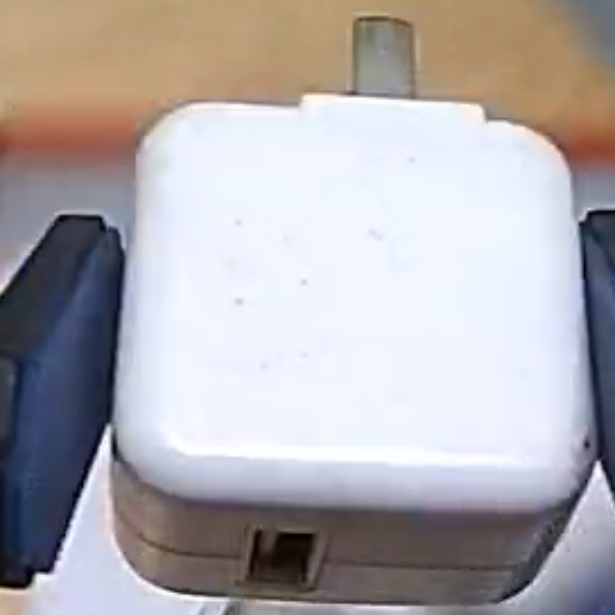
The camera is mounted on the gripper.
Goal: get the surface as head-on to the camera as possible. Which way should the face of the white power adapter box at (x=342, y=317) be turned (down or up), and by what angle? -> turn it 31° down
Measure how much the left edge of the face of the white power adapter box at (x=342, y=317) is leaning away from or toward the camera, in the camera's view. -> 2° toward the camera
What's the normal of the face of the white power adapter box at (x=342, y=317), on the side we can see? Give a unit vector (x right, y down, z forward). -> [0.01, -0.52, -0.85]
